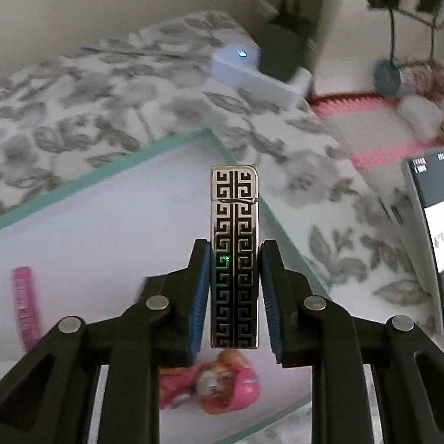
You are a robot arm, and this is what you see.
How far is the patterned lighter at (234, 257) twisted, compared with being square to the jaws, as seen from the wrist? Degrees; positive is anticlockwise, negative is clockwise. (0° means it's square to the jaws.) 0
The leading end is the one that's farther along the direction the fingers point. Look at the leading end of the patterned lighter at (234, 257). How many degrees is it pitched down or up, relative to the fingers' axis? up by 58°
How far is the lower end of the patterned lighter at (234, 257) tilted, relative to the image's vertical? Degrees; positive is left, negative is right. 0
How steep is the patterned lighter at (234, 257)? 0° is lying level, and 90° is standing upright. 17°
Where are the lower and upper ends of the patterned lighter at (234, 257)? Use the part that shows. (235, 349) and (234, 164)
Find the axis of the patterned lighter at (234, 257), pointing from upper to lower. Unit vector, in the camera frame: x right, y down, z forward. (0.00, 0.99, -0.13)
